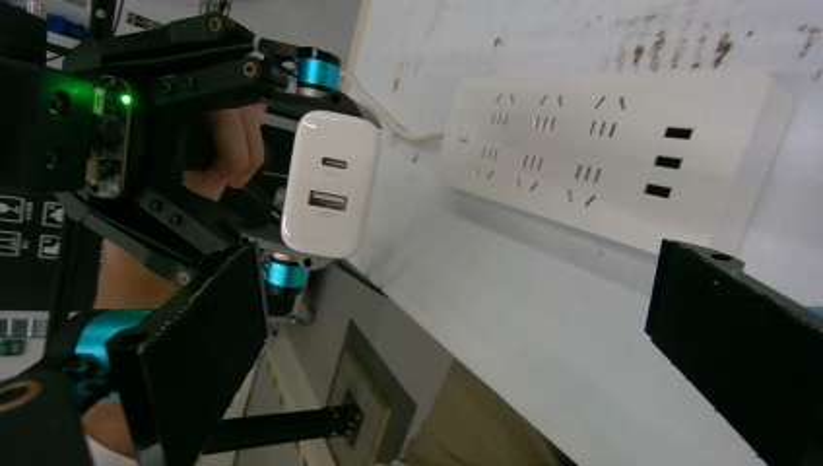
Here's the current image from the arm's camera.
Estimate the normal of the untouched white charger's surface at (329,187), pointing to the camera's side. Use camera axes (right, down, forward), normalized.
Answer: x=0.09, y=0.17, z=-0.98
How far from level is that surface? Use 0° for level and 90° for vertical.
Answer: 64 degrees
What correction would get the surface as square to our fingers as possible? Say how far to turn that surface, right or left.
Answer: turn it left by 5 degrees
